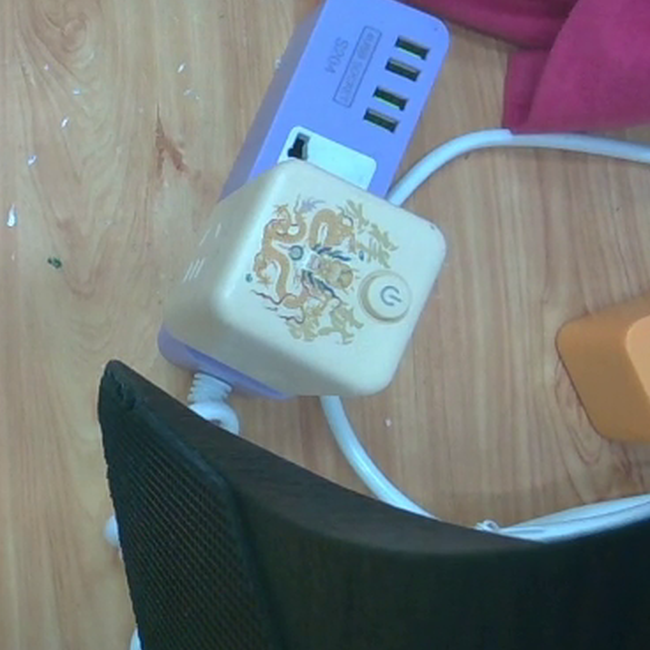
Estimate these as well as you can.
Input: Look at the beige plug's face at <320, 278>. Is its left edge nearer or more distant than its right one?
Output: nearer
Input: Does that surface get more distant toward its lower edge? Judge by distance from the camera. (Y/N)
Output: N
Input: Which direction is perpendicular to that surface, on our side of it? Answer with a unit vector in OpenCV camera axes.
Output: (0.42, -0.08, -0.90)
